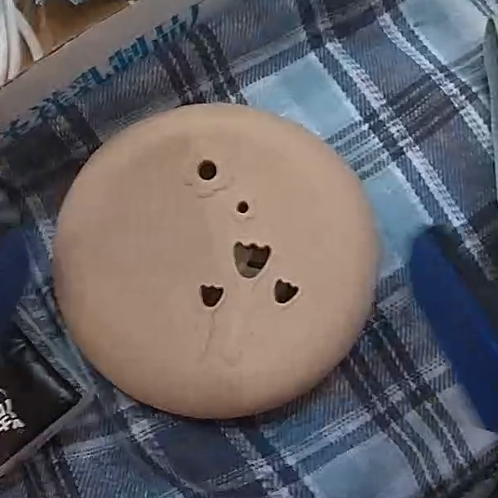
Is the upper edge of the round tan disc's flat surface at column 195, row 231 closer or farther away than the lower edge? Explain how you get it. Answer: Normal (right, down, forward): x=-0.01, y=-0.14, z=-0.99
Result: Farther away
